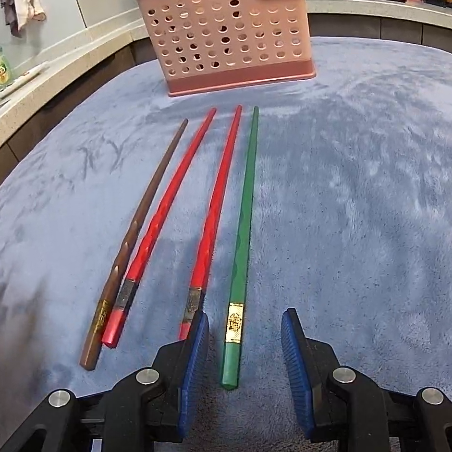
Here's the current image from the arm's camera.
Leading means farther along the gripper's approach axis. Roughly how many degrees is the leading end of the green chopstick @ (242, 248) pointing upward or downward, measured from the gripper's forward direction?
37° up

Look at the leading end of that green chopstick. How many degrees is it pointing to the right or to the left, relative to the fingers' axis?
5° right

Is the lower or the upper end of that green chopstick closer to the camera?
lower

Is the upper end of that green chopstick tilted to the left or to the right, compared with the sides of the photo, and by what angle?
6° right

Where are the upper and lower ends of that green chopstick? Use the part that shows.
(256, 106) and (228, 389)

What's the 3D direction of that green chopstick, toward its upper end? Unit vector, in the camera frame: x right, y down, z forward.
[0.11, -0.74, 0.67]

